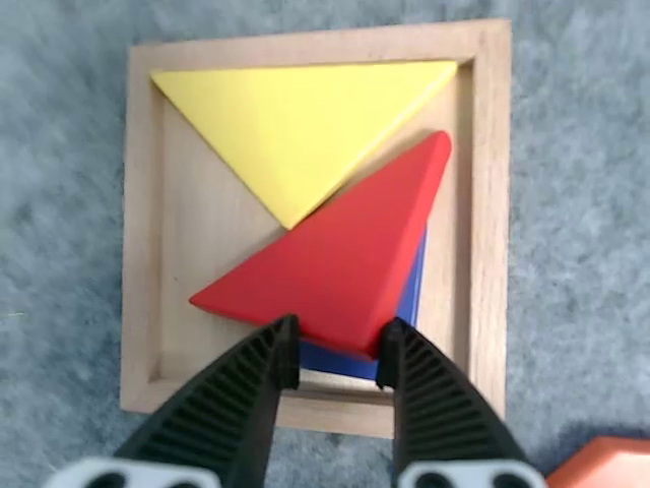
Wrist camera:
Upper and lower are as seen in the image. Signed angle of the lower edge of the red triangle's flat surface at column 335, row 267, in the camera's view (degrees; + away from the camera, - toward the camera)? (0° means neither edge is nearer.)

-23

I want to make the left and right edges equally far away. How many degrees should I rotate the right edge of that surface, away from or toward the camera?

Turn it away from the camera by 26 degrees.

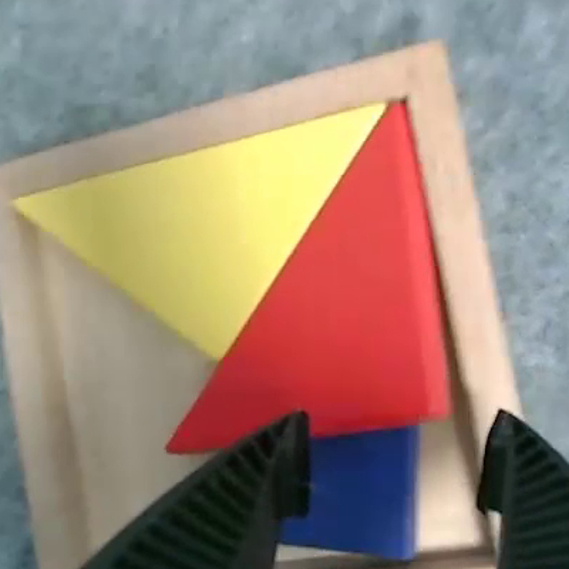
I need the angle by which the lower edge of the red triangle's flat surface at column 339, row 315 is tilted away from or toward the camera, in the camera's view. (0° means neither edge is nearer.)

Toward by 4 degrees.

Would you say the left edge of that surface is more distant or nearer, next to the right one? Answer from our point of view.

More distant.

